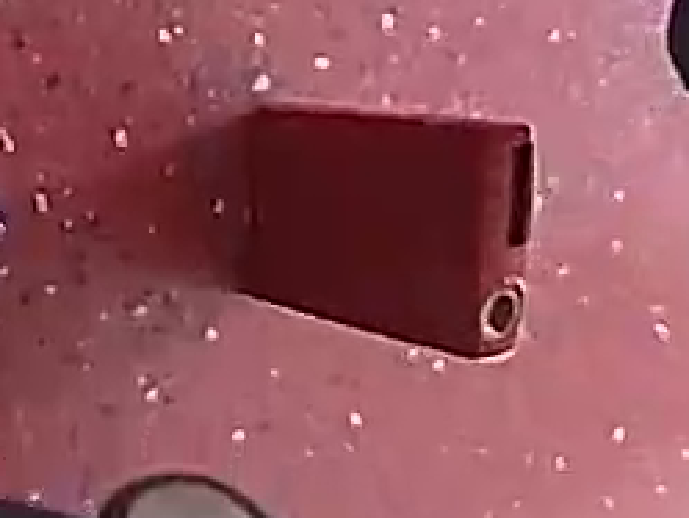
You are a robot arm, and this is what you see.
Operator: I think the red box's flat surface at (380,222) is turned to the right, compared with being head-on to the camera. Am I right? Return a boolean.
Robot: False
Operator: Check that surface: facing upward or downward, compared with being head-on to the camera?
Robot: Downward.
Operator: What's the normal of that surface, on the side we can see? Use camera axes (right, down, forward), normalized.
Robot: (-0.81, 0.09, -0.58)
